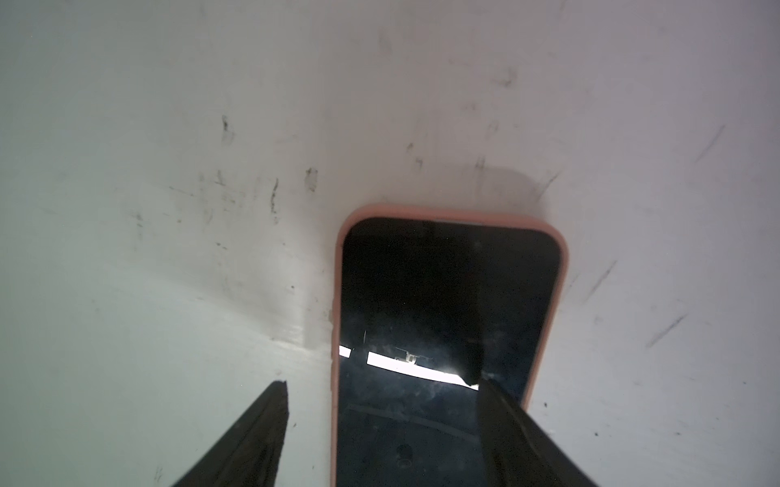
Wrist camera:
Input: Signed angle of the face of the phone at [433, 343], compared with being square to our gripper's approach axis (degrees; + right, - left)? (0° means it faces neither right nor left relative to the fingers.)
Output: -1
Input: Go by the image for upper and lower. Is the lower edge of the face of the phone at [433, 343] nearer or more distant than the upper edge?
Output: more distant
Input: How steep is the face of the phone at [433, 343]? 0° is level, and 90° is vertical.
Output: 1°
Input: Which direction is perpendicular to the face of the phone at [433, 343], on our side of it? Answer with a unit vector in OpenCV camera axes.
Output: x=0.01, y=0.32, z=-0.95
